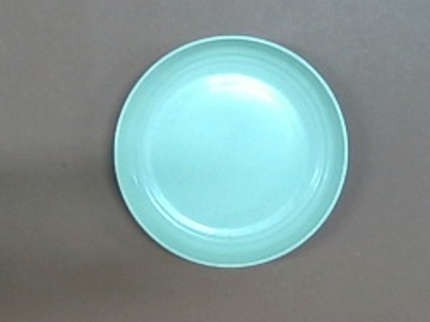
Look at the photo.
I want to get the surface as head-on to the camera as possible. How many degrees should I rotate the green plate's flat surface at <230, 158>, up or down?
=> Turn it up by 7 degrees.
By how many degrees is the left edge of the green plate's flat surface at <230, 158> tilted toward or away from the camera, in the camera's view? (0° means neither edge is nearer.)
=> Toward the camera by 2 degrees.
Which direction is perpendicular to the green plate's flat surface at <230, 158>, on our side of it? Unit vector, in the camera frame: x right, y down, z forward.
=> x=0.00, y=0.13, z=-0.99
